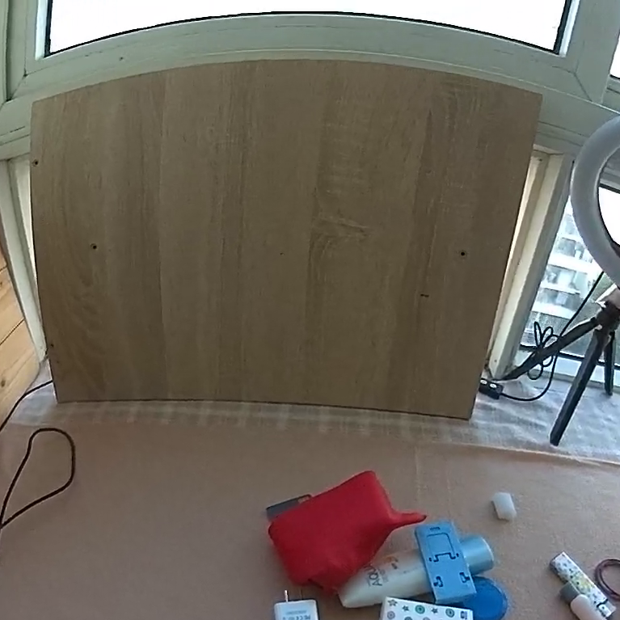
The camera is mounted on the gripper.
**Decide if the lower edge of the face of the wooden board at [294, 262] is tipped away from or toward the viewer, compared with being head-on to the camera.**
away

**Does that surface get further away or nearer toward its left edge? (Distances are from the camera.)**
further away

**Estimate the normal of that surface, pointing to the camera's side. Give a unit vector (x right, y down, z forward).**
x=-0.14, y=0.30, z=-0.94

